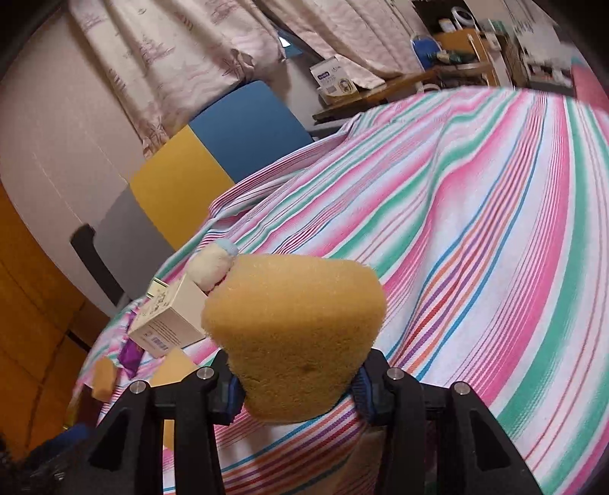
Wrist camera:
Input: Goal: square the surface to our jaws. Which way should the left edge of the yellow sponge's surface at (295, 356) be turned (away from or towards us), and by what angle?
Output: turn it 5 degrees away from us
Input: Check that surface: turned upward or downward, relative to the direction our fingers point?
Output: downward
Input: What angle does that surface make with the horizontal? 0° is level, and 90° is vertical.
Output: 87 degrees
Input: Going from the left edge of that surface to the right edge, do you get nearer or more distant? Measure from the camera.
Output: more distant
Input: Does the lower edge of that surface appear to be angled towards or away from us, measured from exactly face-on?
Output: away from us
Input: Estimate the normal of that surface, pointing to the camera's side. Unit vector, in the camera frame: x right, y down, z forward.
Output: [0.11, 0.46, -0.88]
